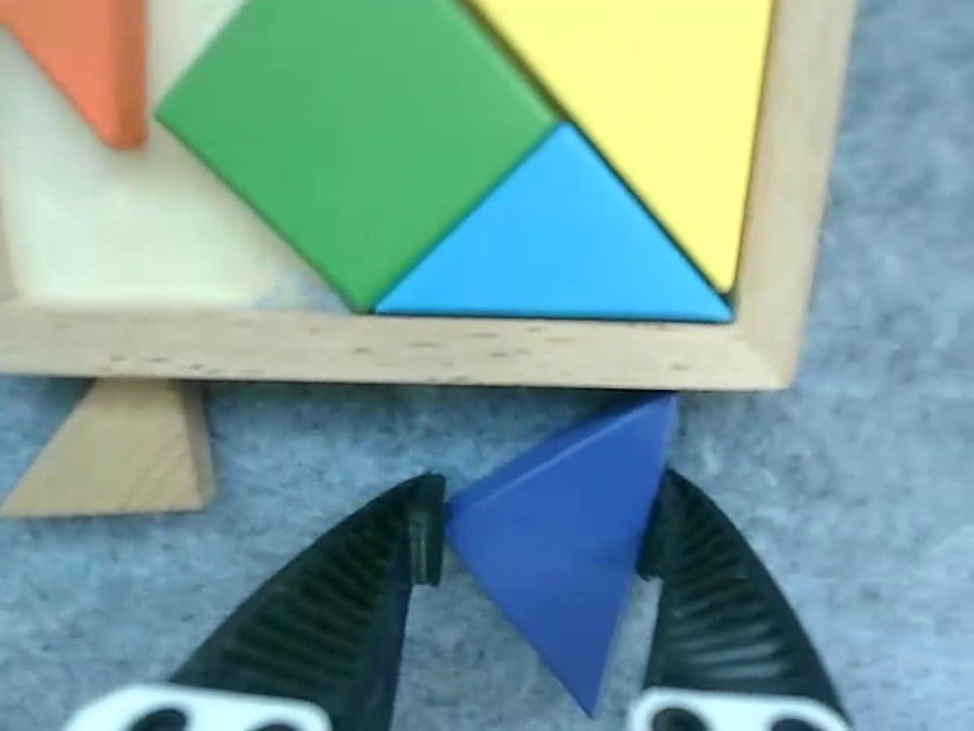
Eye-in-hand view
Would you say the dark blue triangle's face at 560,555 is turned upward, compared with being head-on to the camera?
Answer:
No.
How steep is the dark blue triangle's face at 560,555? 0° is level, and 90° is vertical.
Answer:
4 deg.
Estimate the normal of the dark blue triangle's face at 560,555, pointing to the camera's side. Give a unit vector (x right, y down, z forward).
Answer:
x=-0.03, y=0.35, z=-0.94
